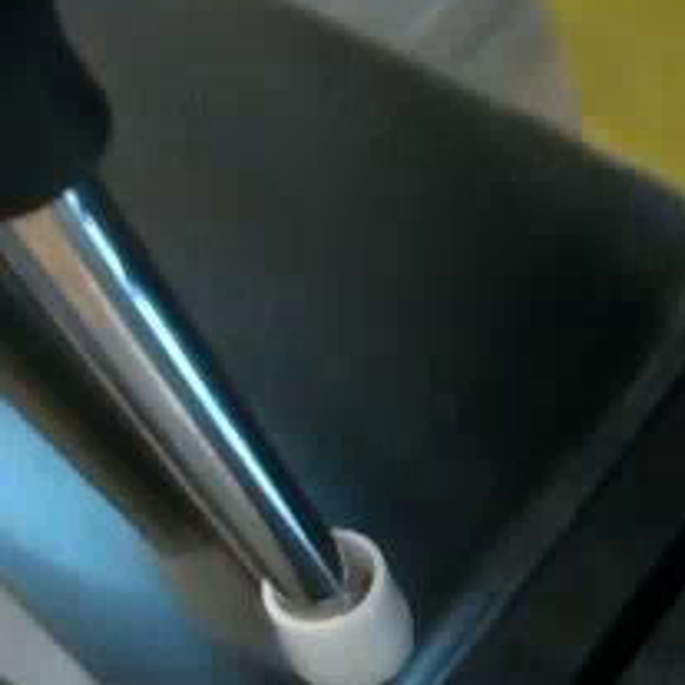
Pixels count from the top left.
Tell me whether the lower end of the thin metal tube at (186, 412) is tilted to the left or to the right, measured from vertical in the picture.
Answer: to the right
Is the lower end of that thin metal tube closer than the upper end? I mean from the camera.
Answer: no
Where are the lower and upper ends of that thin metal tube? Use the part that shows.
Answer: (326, 604) and (37, 206)
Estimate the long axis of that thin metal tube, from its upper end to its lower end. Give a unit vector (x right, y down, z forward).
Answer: (0.25, 0.51, 0.82)
